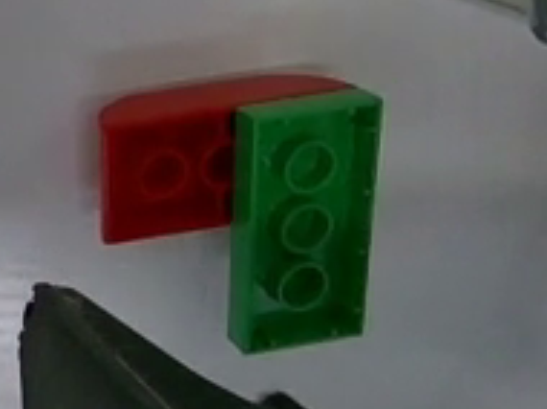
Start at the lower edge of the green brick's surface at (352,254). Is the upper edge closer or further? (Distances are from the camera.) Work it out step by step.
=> Normal (right, down, forward): (0.49, 0.33, -0.81)
Result: Closer
